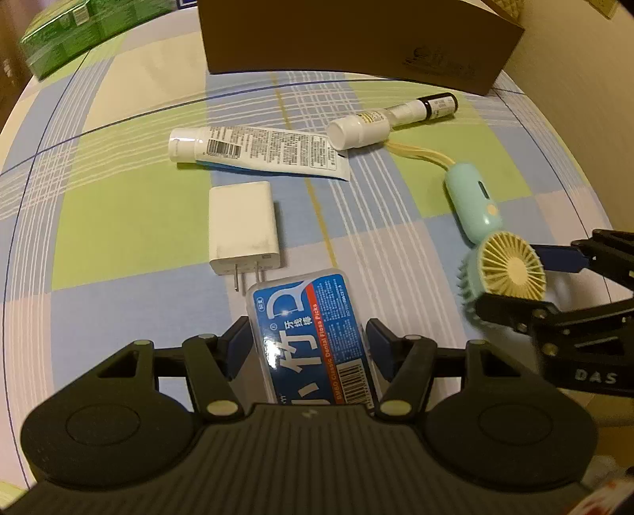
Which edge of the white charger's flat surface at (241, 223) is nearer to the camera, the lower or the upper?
the lower edge
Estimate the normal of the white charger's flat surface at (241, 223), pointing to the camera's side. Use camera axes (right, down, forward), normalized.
x=0.09, y=-0.36, z=-0.93
